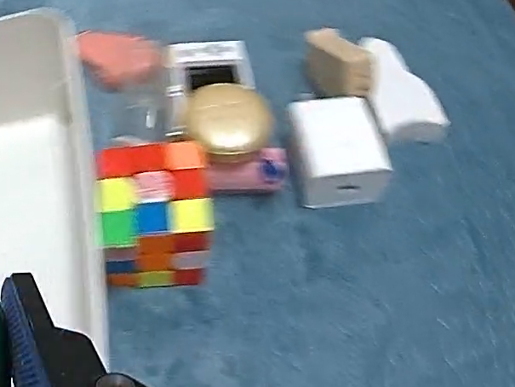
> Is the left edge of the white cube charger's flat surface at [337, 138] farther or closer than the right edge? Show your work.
Normal (right, down, forward): [0.11, -0.56, -0.82]
Result: Closer.
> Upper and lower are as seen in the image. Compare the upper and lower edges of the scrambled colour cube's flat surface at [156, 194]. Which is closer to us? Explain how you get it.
Normal (right, down, forward): [0.15, -0.52, -0.84]
Result: Lower.
